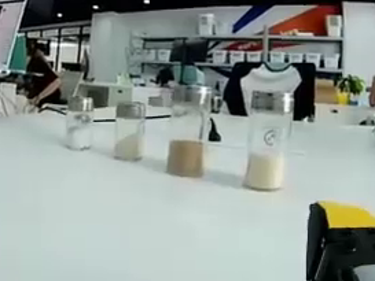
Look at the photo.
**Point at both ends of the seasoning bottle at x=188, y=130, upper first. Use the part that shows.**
x=192, y=85 and x=183, y=175

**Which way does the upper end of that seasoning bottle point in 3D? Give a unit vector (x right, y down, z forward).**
[0.10, -0.98, -0.17]

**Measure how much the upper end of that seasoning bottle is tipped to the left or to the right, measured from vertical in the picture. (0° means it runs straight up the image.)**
Right by 6°

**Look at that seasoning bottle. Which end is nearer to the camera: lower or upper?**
Upper

